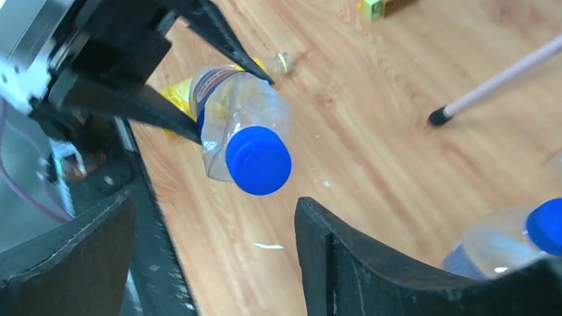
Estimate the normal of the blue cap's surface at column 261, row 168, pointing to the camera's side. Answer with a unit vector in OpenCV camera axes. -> (0.22, 0.24, -0.95)
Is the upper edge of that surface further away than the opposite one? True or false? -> False
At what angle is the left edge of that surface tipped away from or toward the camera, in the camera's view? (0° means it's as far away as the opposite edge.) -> 10° toward the camera
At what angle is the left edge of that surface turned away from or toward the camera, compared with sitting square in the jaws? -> 6° toward the camera
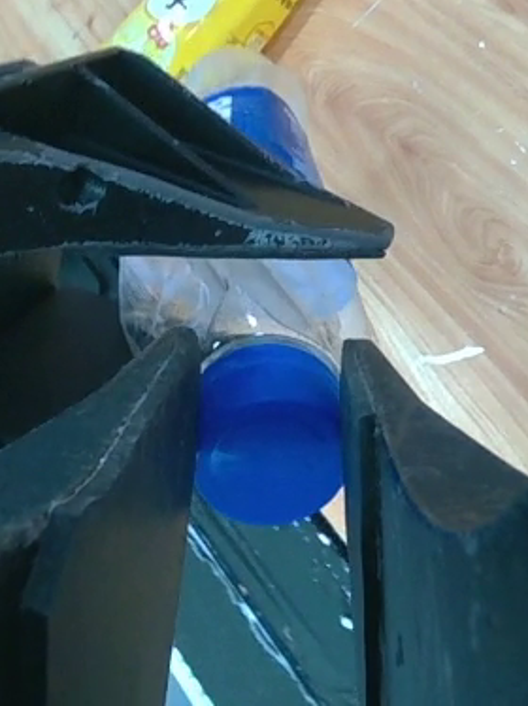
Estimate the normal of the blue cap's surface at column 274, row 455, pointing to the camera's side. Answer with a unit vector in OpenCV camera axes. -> (0.06, 0.51, -0.86)
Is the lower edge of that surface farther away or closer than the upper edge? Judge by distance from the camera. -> Farther away
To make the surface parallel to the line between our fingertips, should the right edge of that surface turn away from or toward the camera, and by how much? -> Turn it 6° toward the camera
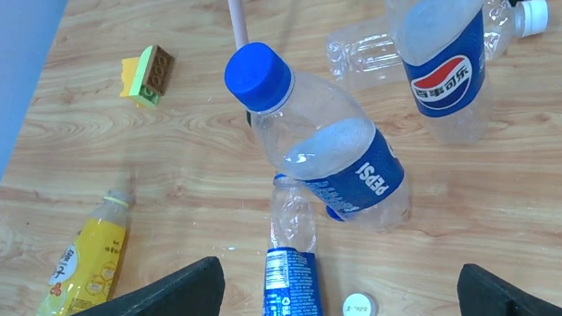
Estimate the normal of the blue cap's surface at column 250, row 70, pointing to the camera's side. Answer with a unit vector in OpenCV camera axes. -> (-0.51, -0.34, -0.79)
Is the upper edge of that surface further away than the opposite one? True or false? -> True
